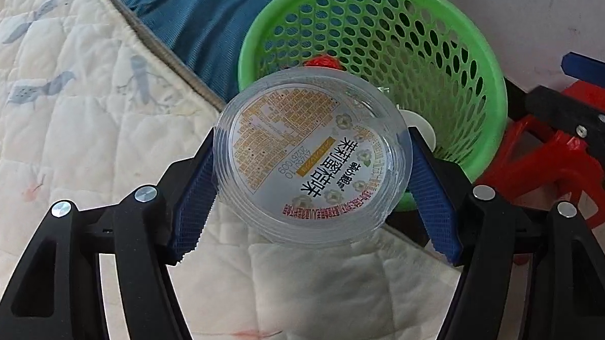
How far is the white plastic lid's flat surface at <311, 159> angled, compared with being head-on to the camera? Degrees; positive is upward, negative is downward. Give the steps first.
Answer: Normal (right, down, forward): (0.06, -0.37, -0.93)
Result: 24
